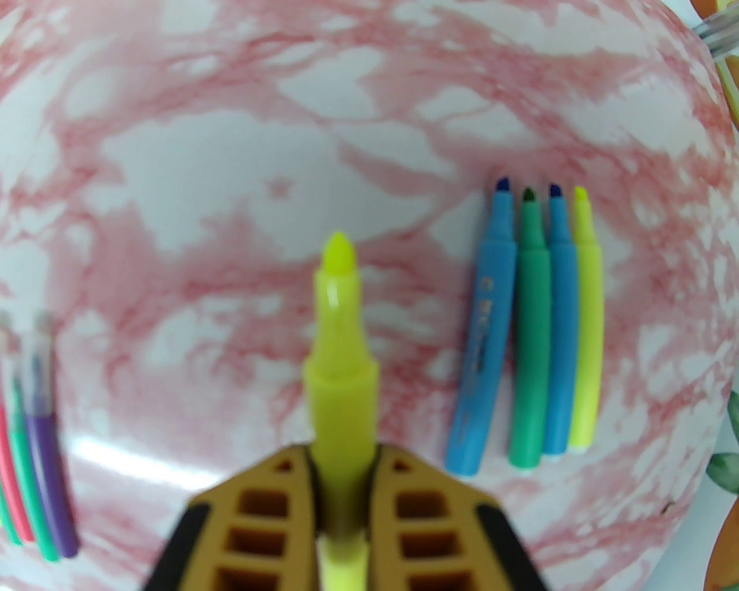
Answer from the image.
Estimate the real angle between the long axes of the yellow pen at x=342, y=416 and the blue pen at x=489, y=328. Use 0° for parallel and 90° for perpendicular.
15°
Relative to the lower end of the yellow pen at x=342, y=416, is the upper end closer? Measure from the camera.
Yes
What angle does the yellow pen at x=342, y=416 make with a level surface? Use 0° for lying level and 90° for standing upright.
11°
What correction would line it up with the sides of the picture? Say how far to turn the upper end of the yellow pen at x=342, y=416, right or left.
Turn it 1° right
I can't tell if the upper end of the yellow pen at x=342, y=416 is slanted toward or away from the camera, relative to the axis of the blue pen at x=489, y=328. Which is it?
Toward
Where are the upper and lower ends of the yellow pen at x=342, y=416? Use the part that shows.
x=341, y=232 and x=344, y=590
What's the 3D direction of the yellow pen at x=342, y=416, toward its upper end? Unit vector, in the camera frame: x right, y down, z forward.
(0.01, -0.97, -0.24)
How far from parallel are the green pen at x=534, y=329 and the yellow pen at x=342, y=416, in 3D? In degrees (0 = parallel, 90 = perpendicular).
13°
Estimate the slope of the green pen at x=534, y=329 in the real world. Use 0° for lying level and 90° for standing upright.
3°
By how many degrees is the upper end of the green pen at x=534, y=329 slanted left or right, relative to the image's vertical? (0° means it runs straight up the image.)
1° right
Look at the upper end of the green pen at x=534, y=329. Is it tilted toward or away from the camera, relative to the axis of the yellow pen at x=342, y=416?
Away
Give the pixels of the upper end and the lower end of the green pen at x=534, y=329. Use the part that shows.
x=526, y=188 and x=523, y=468
